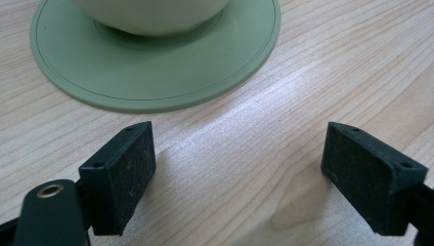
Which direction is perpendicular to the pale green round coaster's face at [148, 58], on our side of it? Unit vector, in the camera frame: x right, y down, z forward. (0.00, -0.45, -0.89)
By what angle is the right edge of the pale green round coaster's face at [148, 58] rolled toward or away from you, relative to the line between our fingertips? 0 deg.
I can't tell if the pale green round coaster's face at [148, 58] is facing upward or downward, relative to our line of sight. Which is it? Up.
